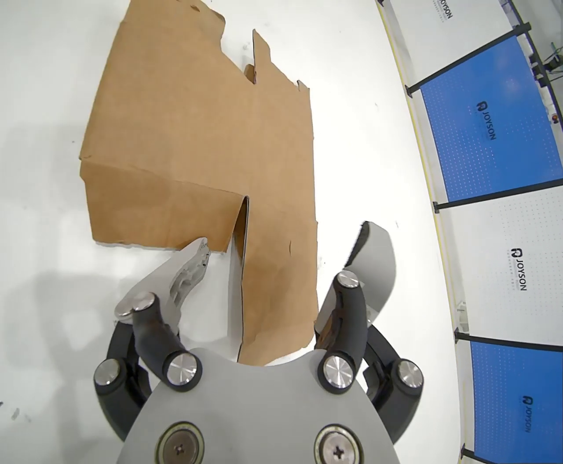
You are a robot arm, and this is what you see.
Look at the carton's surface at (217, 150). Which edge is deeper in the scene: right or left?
the right edge

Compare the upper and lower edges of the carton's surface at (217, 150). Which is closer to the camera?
the lower edge

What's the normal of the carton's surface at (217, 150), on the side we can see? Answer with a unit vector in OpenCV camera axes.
[0.65, -0.10, -0.75]

